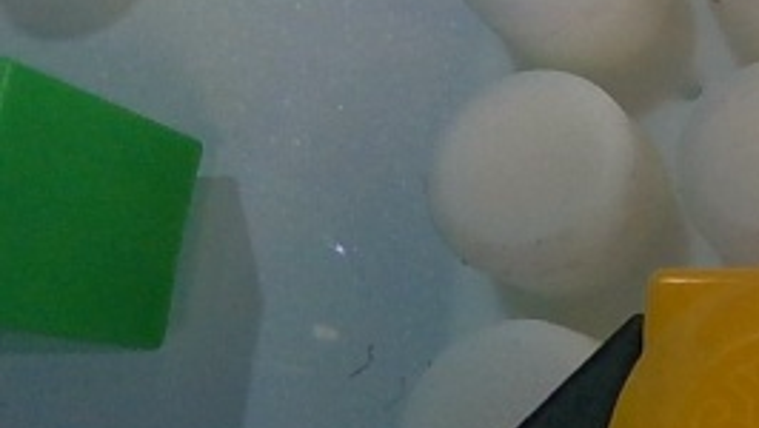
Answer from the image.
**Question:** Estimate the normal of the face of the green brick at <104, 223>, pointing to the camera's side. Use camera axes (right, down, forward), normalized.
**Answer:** x=0.91, y=0.02, z=-0.42

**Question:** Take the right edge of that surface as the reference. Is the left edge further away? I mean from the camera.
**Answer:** No

